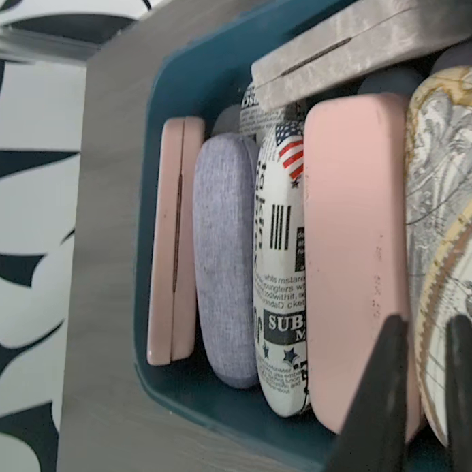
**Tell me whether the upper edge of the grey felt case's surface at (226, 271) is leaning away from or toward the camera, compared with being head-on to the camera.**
toward

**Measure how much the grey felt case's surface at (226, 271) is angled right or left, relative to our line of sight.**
52° left

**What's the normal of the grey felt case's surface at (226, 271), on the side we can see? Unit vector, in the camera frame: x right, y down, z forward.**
[-0.76, 0.18, -0.63]

